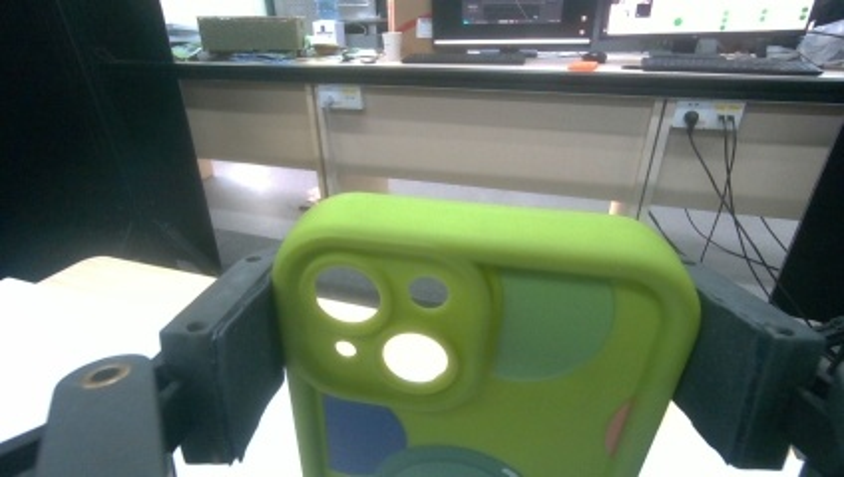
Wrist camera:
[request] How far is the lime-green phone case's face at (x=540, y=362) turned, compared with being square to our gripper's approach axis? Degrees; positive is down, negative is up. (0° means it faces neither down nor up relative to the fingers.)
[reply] 2
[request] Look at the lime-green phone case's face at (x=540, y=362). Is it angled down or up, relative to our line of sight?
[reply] Down
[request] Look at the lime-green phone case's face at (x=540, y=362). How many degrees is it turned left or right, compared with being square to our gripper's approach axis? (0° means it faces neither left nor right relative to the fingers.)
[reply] 7° left
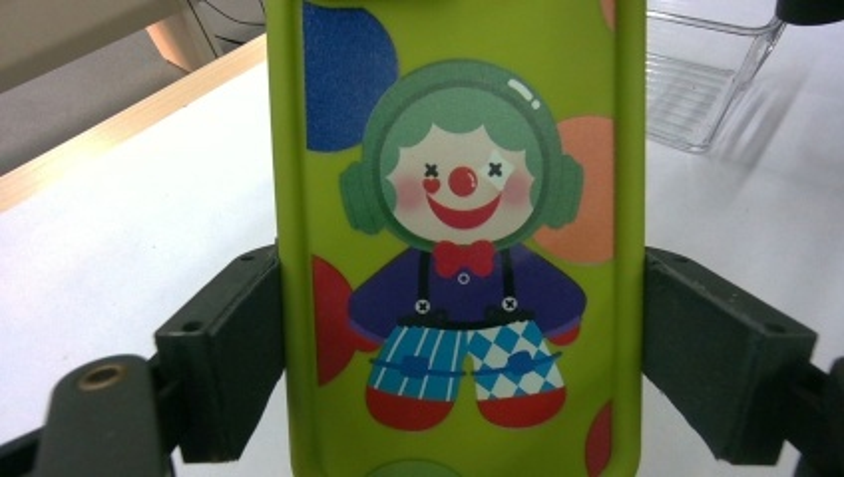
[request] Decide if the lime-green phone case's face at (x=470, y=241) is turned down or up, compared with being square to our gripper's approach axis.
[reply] Up
